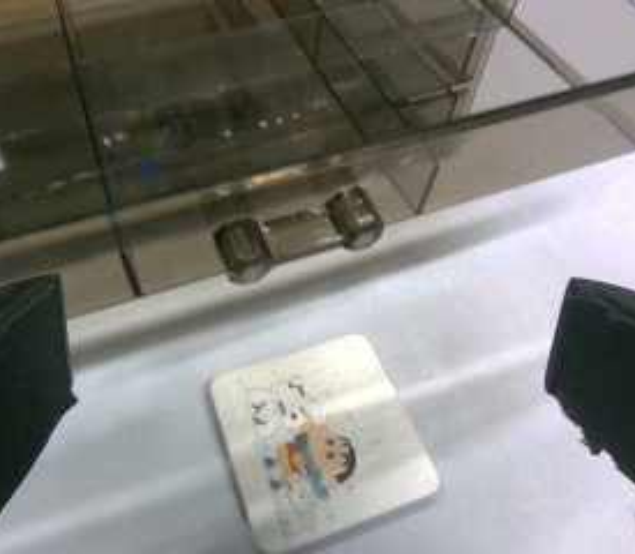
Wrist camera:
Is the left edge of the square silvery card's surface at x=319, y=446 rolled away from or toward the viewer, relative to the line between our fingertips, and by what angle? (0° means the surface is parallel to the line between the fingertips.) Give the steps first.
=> Normal (right, down, forward): x=0.08, y=-0.57, z=-0.82
Line between the fingertips: x=0.99, y=0.00, z=0.11
Result: Away by 1 deg
